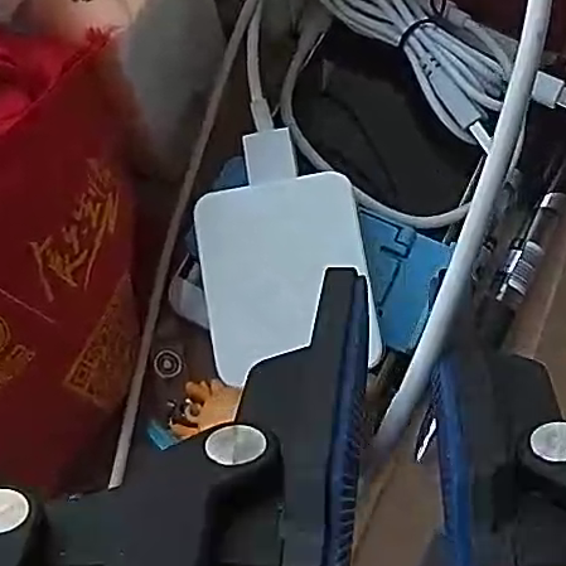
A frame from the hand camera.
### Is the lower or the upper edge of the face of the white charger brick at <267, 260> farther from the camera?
Upper

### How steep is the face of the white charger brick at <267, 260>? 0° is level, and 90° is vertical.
3 deg

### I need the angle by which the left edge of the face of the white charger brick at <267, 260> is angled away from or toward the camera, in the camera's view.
7 deg away

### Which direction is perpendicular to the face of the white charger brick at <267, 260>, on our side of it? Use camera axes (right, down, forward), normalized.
x=-0.10, y=-0.22, z=-0.97

